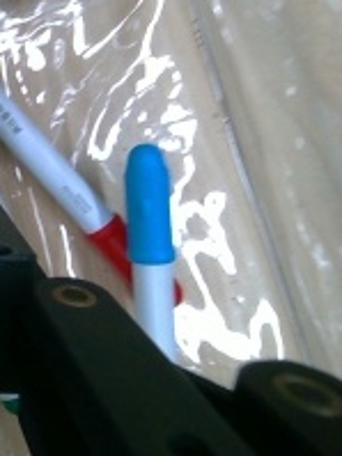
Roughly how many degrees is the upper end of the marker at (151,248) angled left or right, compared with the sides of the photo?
left by 4°
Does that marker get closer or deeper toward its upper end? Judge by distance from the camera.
closer
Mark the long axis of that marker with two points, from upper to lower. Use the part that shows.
(144,145) and (158,357)
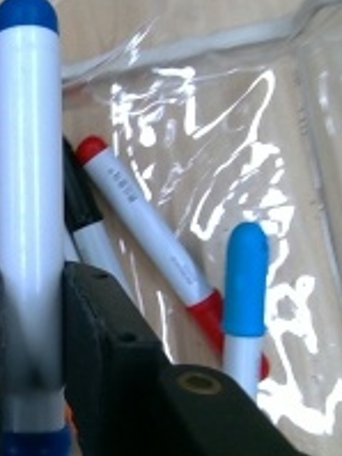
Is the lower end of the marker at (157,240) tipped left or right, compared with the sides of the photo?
right
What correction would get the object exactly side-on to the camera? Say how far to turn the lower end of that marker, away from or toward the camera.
turn it toward the camera by 6°
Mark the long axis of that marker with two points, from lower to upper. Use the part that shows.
(235,348) and (84,139)
